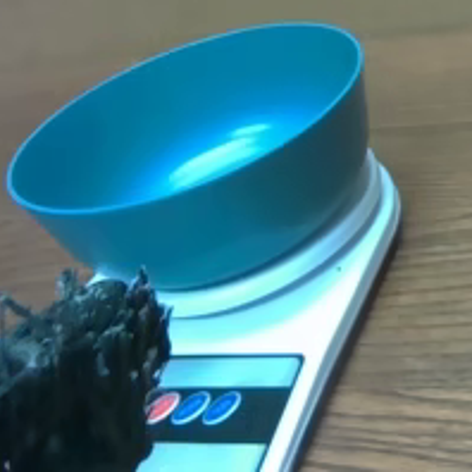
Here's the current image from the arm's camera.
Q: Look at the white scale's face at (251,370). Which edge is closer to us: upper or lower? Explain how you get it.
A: Normal (right, down, forward): x=-0.39, y=-0.70, z=-0.59
Result: the lower edge
